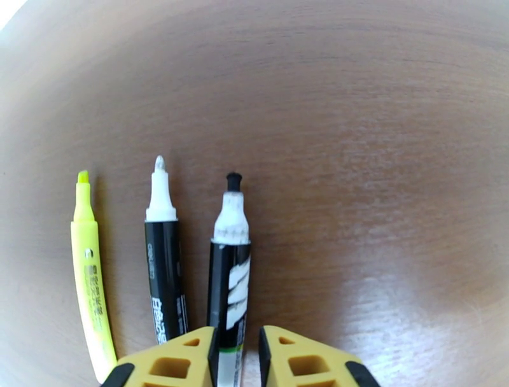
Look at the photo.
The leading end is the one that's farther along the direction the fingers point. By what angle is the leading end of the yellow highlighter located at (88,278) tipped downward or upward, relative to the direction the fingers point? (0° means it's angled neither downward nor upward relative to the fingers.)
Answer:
Up by 60°.
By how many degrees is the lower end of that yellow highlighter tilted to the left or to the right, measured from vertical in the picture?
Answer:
Right by 7°.
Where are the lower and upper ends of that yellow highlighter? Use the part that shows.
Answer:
(110,382) and (85,170)
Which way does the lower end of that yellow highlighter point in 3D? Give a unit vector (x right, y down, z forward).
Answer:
(0.03, 1.00, -0.08)
